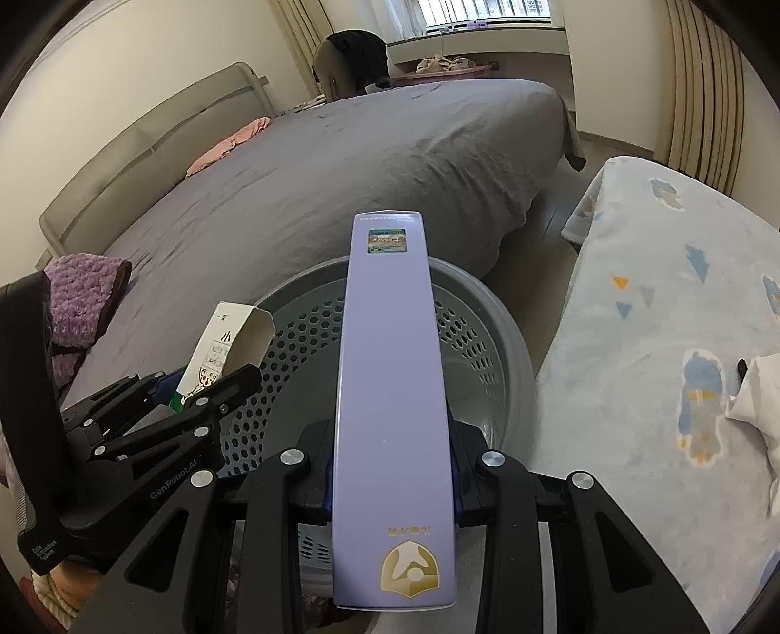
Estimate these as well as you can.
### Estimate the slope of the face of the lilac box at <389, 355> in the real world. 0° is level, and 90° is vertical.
13 degrees

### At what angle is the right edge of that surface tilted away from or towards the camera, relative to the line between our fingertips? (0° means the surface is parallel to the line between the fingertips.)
0 degrees

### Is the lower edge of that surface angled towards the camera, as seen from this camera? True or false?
True

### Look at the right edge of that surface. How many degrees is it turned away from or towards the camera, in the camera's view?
Towards by 1 degree

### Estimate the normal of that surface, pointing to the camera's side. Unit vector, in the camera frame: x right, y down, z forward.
[-0.01, -0.56, -0.83]

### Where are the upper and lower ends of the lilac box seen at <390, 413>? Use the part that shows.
<387, 211> and <393, 610>

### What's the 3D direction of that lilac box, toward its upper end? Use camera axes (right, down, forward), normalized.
[-0.01, -0.81, 0.59]

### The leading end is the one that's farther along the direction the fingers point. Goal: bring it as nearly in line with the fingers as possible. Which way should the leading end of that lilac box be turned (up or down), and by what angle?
Turn it down by 42 degrees

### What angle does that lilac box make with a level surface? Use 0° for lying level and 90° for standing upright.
3 degrees

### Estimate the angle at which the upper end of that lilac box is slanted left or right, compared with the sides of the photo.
Left by 1 degree

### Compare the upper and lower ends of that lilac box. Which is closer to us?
Lower

